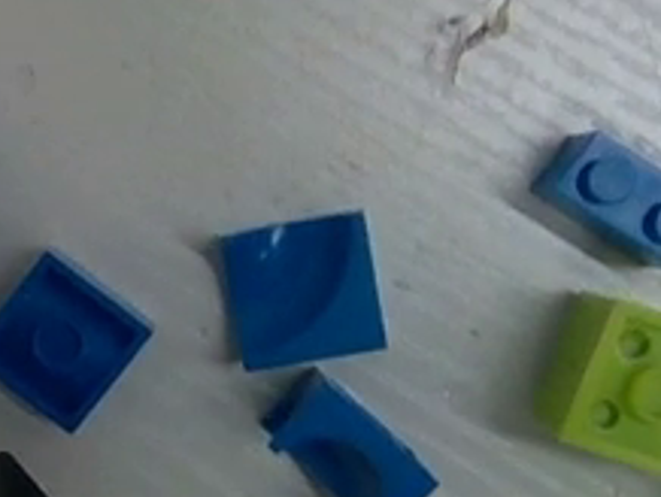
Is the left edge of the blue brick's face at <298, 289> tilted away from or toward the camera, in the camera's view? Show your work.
Normal (right, down, forward): x=-0.23, y=-0.12, z=-0.97
Result: away
